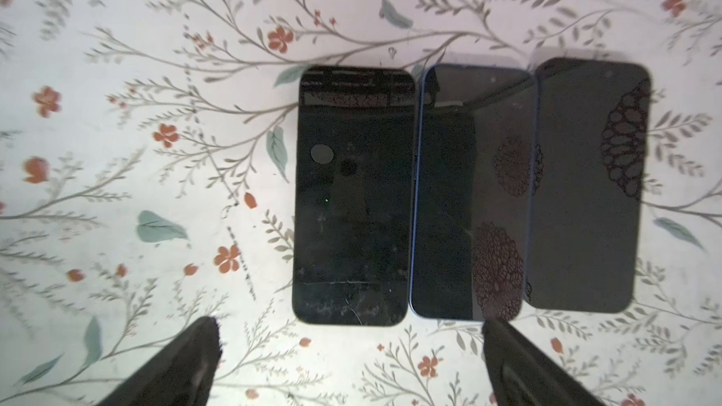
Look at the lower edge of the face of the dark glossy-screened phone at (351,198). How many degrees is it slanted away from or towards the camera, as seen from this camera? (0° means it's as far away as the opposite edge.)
4 deg away

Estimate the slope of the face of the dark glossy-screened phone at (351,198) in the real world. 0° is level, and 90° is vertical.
1 deg

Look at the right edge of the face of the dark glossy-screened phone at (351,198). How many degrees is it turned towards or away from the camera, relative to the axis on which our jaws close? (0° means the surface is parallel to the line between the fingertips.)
2 deg away

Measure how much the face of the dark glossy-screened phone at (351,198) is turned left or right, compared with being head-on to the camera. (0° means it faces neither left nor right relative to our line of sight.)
2 deg right

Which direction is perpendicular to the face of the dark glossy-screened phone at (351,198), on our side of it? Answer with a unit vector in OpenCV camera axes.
x=0.06, y=0.09, z=-0.99

